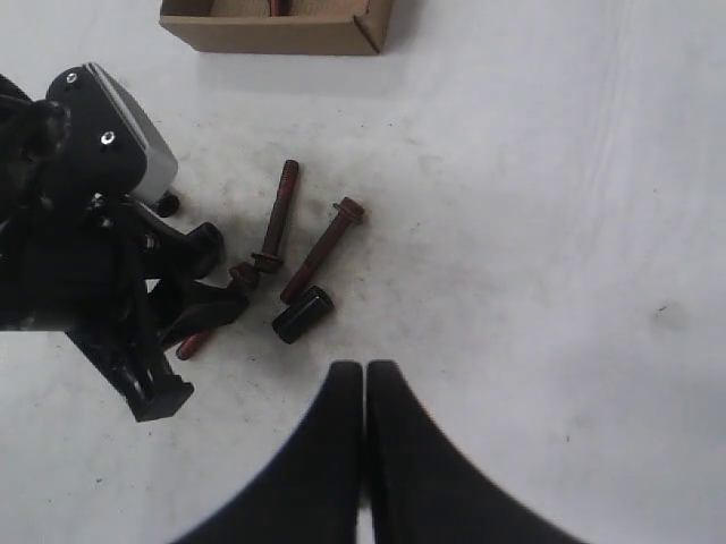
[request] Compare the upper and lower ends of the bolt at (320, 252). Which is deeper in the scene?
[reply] the lower end
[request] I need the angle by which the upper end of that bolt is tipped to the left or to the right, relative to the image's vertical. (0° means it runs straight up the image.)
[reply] to the right by 36°
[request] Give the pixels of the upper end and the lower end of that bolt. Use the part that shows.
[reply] (356, 202) and (284, 302)
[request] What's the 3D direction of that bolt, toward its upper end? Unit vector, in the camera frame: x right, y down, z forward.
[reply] (0.59, -0.79, -0.16)
